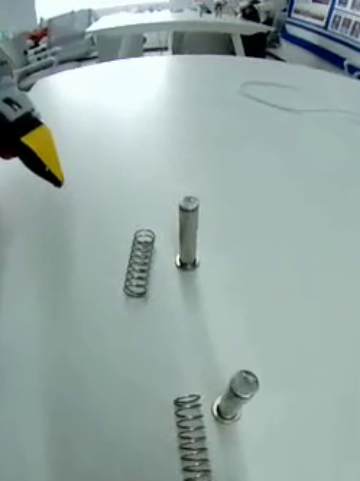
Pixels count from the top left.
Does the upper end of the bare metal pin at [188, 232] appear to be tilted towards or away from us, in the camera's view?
Towards

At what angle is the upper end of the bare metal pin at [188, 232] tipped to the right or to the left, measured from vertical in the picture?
1° right

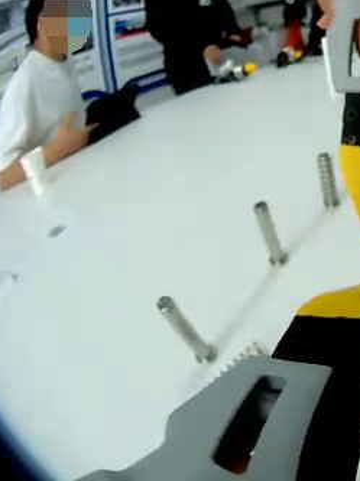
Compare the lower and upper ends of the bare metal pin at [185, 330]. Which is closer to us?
Upper

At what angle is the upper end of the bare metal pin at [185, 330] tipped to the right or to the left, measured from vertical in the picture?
39° left

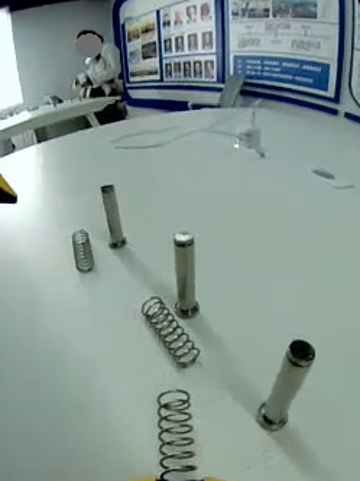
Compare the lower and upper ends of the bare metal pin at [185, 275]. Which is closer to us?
Upper

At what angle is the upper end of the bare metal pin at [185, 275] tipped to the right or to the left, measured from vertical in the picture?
3° left

